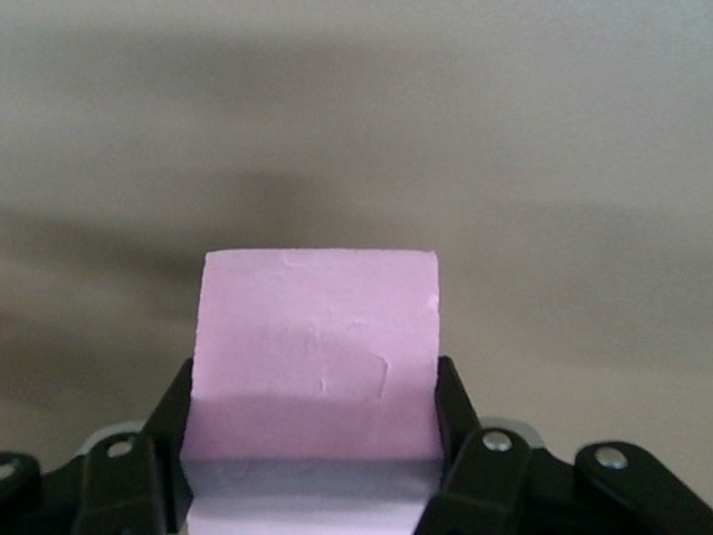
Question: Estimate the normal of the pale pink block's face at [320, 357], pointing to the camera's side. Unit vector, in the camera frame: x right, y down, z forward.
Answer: x=-0.01, y=-0.38, z=-0.93

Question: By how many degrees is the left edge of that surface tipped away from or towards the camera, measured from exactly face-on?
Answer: 4 degrees away

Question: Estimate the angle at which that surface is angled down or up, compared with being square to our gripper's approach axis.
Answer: 39 degrees up

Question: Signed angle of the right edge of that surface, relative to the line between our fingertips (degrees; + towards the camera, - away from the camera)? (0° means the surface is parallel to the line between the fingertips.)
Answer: 0

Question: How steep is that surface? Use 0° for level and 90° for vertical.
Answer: 50 degrees

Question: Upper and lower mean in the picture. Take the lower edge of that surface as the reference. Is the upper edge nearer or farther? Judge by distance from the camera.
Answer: Farther

